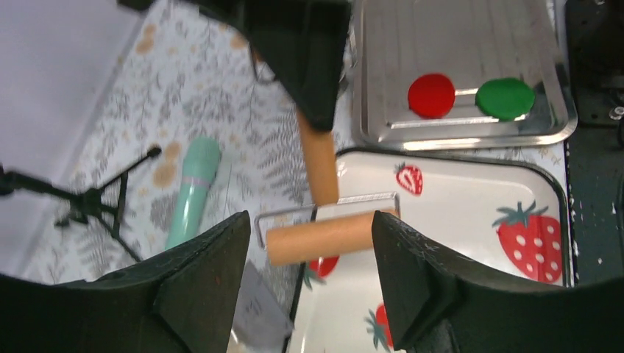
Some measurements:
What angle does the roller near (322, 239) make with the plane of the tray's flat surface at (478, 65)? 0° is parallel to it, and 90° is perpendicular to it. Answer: 9°
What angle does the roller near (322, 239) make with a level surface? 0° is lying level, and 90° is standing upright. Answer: 8°
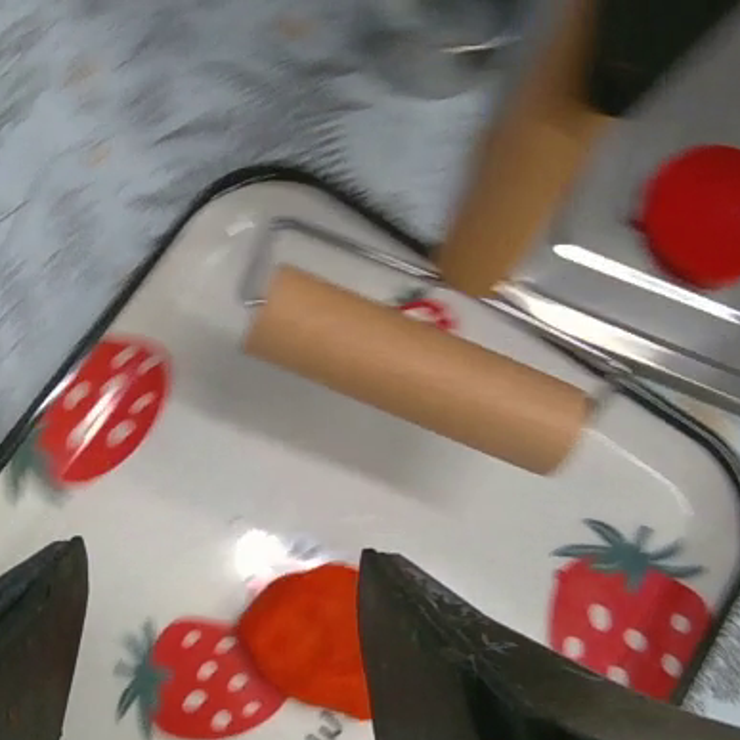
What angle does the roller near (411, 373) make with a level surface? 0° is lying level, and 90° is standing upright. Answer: 0°
